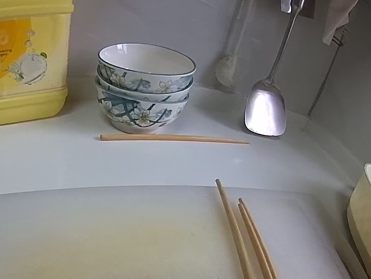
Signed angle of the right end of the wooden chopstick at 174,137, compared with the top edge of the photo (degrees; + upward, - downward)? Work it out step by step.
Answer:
Ends: right 249,142; left 99,138
Result: -2
